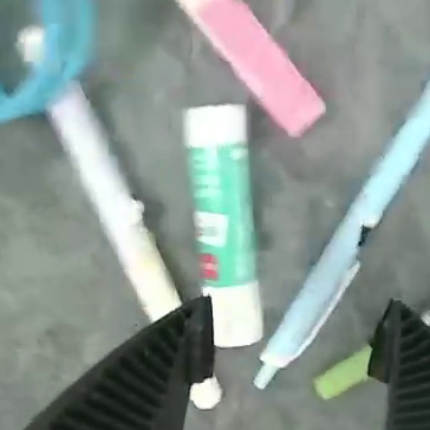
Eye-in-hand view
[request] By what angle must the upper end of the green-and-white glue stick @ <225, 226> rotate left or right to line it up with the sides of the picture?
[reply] turn it 6 degrees right
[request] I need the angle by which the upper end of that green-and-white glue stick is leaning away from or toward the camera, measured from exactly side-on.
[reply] 5 degrees toward the camera
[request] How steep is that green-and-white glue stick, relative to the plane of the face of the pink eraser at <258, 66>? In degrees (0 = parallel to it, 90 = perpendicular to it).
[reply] 3 degrees
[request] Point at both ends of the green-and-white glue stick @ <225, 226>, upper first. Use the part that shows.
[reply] <212, 104> and <238, 347>
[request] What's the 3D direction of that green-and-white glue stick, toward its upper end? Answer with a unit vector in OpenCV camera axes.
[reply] x=-0.11, y=-0.99, z=-0.05
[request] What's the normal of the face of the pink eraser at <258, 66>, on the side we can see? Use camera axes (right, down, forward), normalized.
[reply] x=0.05, y=0.11, z=-0.99
